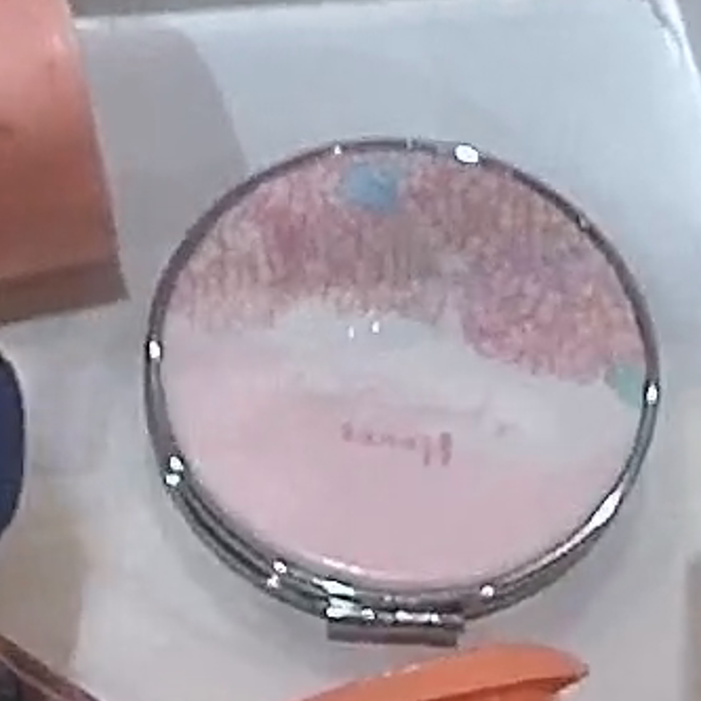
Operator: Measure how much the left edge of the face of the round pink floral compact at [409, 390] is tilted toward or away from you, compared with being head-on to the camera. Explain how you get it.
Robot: Normal (right, down, forward): (0.06, -0.39, -0.92)
Result: toward by 6 degrees
